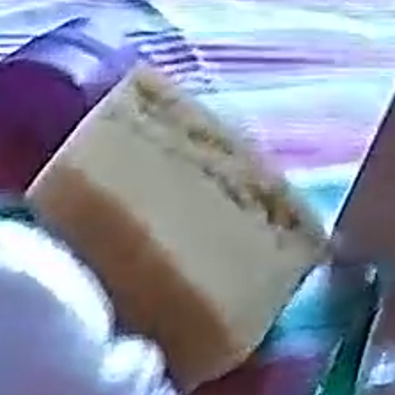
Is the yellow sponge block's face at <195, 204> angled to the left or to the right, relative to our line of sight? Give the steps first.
Normal (right, down, forward): [0.51, -0.59, -0.62]
Result: to the right
